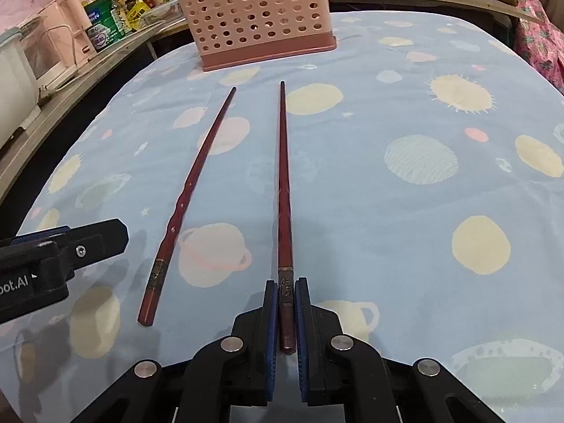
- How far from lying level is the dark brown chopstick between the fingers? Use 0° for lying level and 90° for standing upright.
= 1°
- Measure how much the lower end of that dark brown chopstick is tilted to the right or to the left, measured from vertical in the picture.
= 1° right
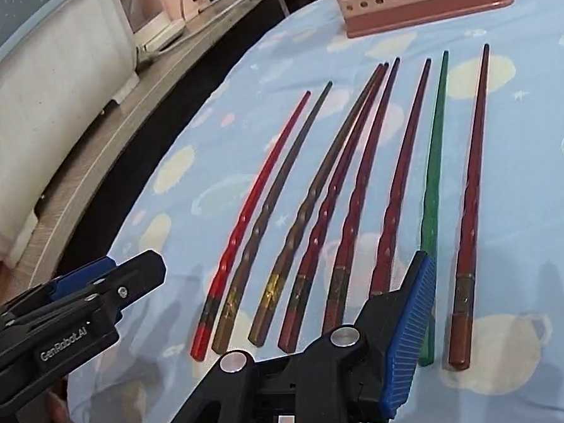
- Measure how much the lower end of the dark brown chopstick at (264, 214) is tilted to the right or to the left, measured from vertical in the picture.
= 23° left
